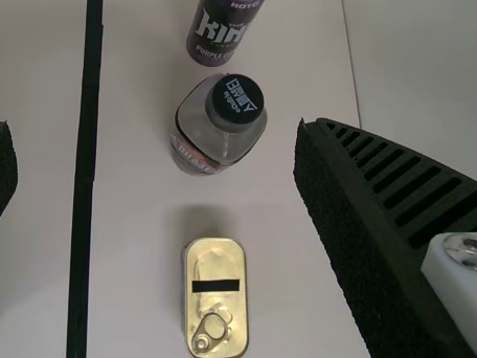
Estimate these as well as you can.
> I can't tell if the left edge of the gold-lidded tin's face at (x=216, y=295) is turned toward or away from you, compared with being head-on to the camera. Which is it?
toward
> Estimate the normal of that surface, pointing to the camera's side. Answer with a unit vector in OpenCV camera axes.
(0.23, -0.13, -0.97)
